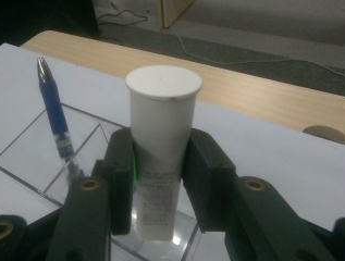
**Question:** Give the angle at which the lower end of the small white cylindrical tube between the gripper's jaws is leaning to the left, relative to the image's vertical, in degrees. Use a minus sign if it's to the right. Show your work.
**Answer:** Ends: lower column 155, row 240; upper column 163, row 65
Result: 3

